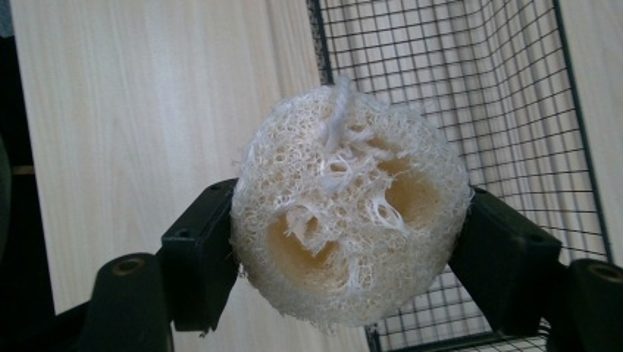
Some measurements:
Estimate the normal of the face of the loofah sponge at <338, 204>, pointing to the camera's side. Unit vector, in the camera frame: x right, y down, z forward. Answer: (0.00, 0.17, -0.99)
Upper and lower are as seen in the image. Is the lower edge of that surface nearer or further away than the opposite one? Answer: further away
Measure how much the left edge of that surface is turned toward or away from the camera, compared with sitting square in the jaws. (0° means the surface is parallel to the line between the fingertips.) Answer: 0 degrees
